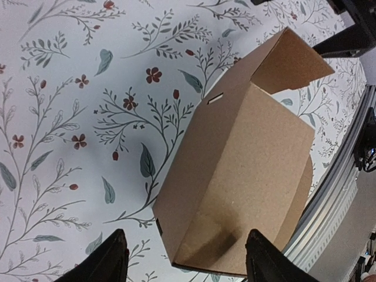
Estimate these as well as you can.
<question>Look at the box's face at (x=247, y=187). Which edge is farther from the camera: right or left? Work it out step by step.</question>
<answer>Normal (right, down, forward): (0.25, -0.01, -0.97)
Result: right</answer>
